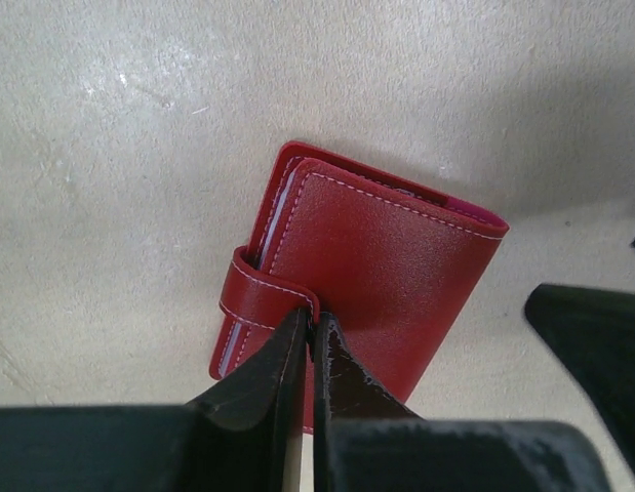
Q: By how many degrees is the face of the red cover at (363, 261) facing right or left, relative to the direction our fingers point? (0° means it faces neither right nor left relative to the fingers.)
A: Left by 3°
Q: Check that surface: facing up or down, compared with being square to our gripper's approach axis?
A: Up
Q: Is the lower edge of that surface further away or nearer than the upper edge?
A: Further away
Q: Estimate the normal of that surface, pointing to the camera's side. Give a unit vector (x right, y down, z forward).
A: [-0.08, 0.44, -0.89]
